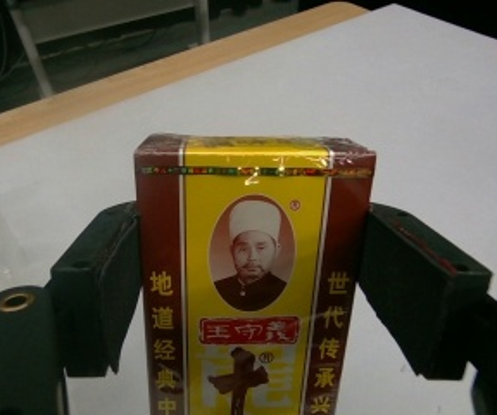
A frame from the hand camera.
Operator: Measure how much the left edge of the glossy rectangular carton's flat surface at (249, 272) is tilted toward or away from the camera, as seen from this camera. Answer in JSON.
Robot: {"direction": "toward", "degrees": 6}
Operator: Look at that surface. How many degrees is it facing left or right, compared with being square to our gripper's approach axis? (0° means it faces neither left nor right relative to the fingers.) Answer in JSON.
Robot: {"direction": "right", "degrees": 1}
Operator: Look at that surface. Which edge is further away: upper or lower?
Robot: Lower.
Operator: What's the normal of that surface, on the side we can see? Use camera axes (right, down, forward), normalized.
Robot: [0.10, 0.26, -0.96]
